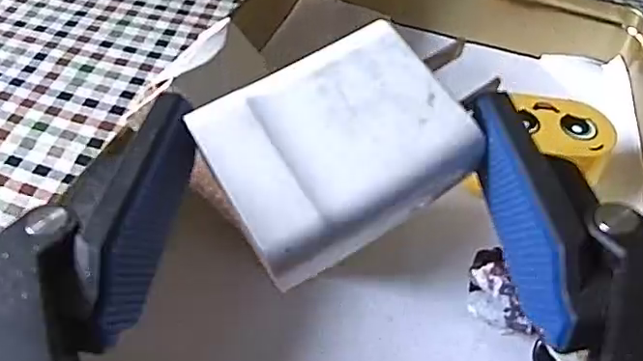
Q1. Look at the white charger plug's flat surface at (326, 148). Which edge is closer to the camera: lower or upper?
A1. Lower

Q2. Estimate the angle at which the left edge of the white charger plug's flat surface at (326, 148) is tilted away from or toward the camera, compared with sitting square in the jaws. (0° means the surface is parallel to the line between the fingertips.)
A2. 0 deg

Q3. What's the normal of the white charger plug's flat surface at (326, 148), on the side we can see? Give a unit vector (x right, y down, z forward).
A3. (0.01, -0.36, -0.93)

